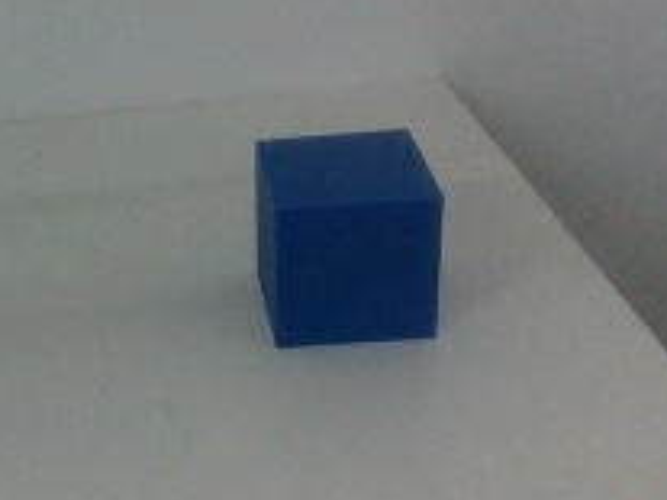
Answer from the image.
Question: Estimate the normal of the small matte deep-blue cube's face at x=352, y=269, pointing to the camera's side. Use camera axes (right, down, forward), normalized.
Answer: [0.22, 0.56, -0.80]

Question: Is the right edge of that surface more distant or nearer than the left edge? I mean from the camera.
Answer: more distant

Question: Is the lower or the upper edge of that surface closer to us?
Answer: the upper edge

